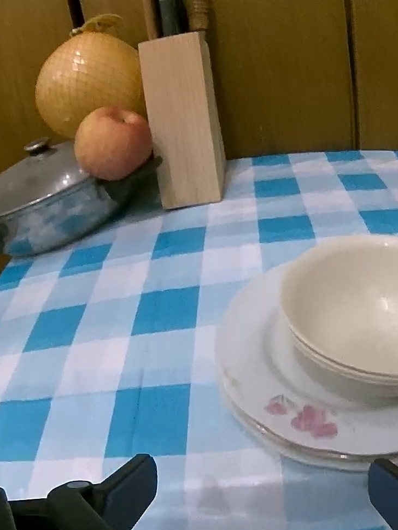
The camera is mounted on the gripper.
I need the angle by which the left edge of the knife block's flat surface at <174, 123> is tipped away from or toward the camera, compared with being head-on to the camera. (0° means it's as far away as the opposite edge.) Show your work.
Normal (right, down, forward): [-0.11, 0.36, -0.93]
Result: Away by 10°.
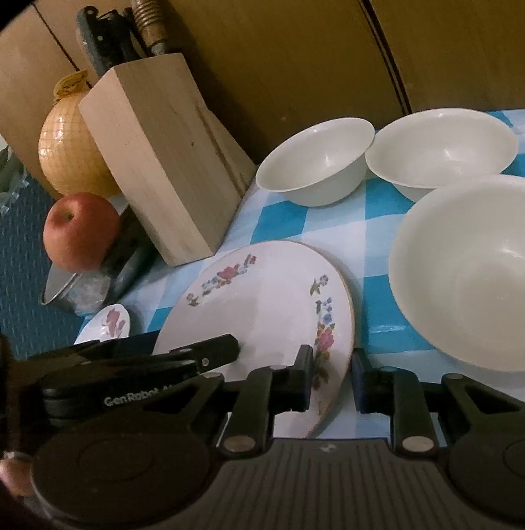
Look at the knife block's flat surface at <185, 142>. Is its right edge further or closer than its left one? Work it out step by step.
Normal (right, down, forward): [0.83, -0.15, -0.55]
Result: Further.
